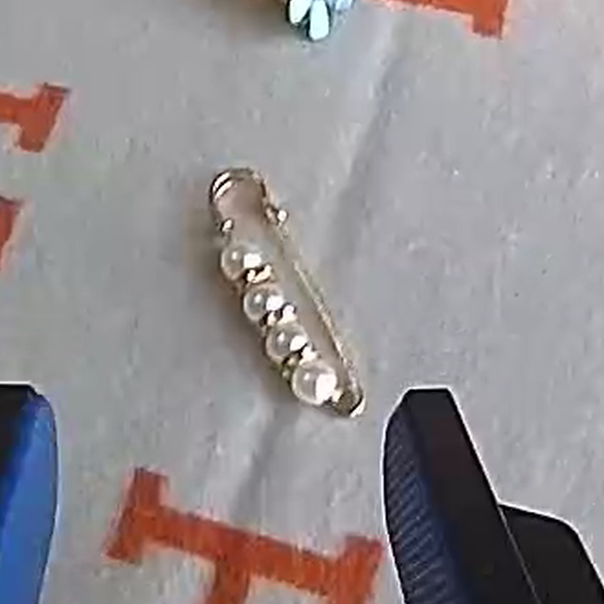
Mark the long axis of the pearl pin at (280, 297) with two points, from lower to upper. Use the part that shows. (338, 423) and (222, 170)
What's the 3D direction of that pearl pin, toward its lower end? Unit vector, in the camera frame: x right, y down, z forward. [0.38, 0.81, -0.44]
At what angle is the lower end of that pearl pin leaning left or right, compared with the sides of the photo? 25° right
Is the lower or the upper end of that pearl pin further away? Upper
